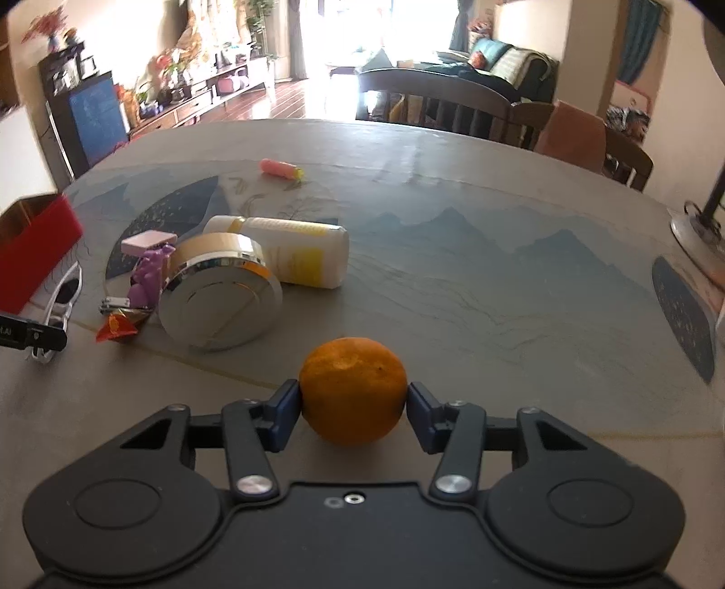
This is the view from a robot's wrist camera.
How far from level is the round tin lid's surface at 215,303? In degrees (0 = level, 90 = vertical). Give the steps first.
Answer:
Normal (right, down, forward): x=0.36, y=0.59, z=-0.72
Up: x=0.02, y=-0.67, z=-0.74
Result: 82 degrees
